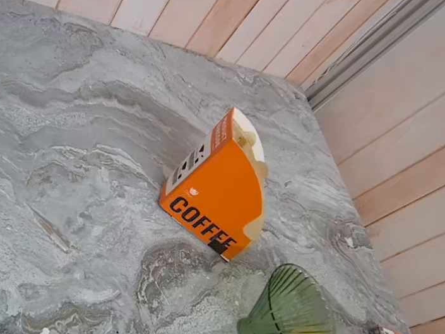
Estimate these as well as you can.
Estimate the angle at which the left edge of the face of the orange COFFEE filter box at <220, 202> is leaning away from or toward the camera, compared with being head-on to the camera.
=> 11 deg away from the camera
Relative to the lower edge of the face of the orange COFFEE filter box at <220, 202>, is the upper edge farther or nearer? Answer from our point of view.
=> Nearer
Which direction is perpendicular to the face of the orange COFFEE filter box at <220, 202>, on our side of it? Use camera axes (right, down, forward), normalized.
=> x=-0.13, y=0.58, z=-0.80
